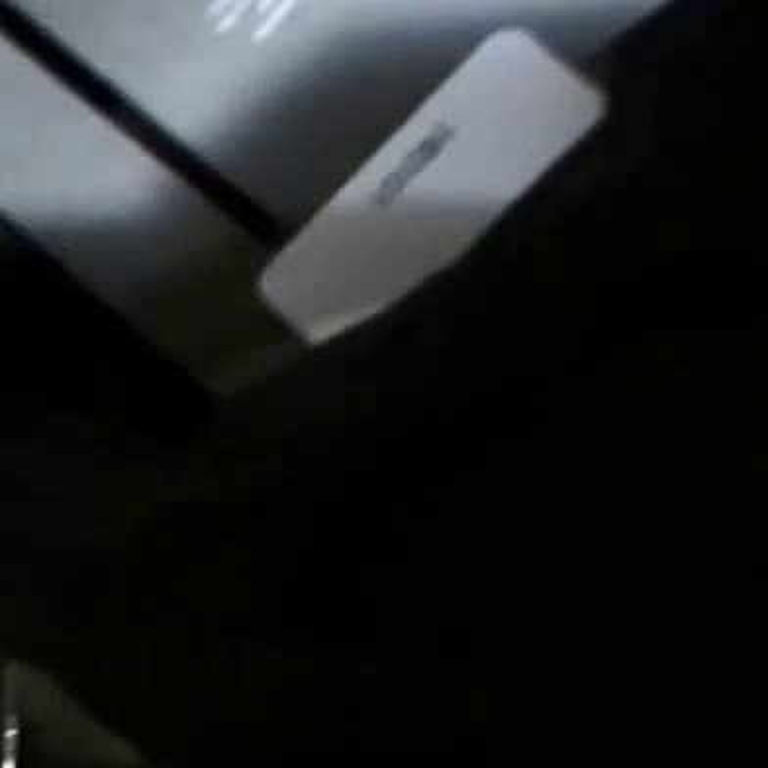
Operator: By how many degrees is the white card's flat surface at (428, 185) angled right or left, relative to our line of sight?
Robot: Right by 3 deg
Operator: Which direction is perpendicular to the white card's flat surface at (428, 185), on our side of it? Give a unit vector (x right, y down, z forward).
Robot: (0.04, 0.10, -0.99)
